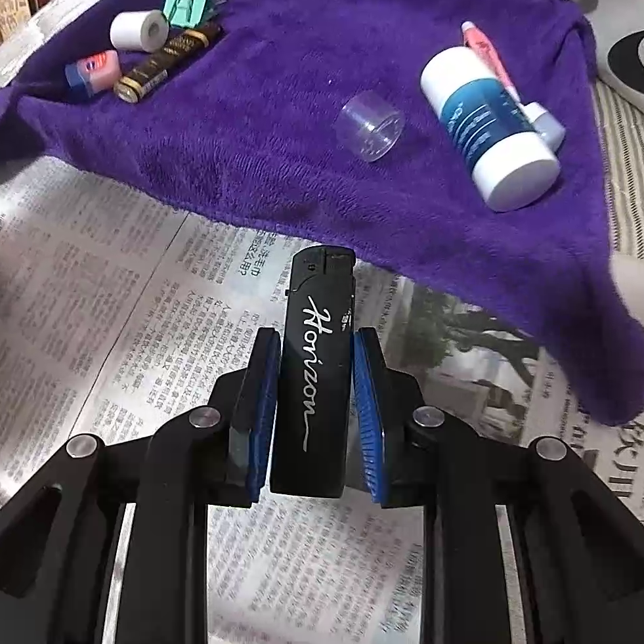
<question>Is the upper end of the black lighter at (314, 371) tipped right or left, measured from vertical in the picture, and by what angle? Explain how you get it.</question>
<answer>Ends: upper (323, 245); lower (305, 496)
Result: right by 4°</answer>
